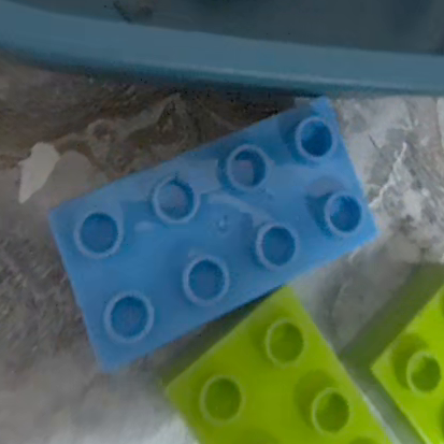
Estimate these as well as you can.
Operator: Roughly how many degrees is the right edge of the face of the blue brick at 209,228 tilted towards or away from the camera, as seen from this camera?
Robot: 11° away from the camera
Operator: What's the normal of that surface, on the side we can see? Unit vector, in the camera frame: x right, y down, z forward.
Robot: [0.20, -0.02, -0.98]
